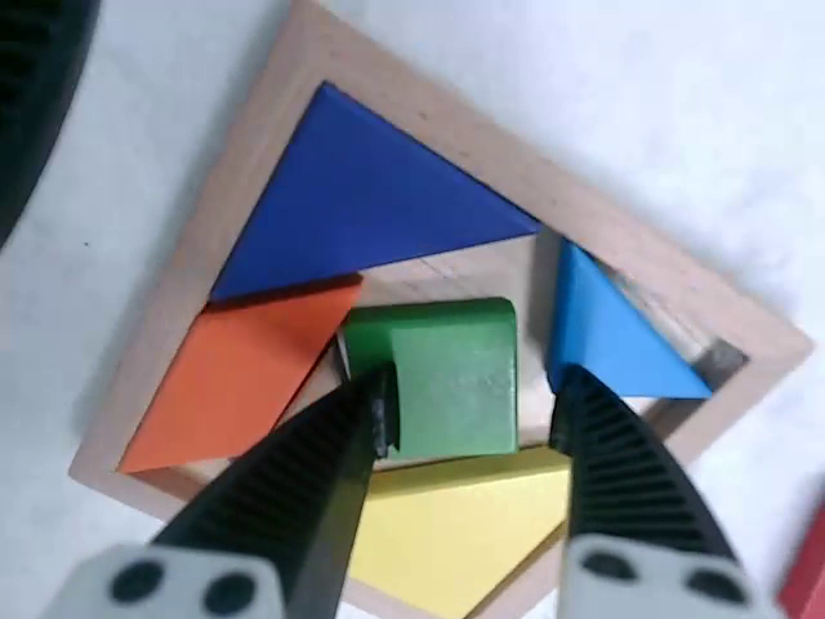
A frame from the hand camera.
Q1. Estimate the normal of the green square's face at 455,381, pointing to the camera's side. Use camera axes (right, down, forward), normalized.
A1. x=-0.02, y=0.42, z=-0.91

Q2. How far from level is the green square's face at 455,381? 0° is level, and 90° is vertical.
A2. 1 degree

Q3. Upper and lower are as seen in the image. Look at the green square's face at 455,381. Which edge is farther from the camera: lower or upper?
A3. lower

